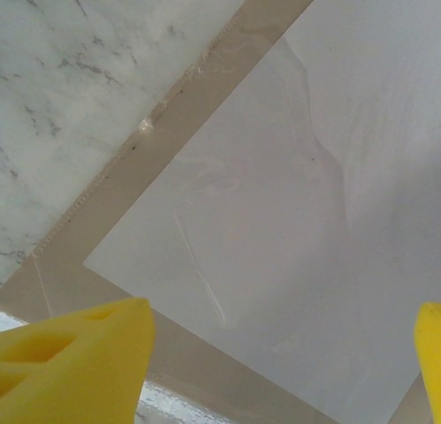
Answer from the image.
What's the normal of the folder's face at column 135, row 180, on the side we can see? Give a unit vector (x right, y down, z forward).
(0.21, 0.13, -0.97)
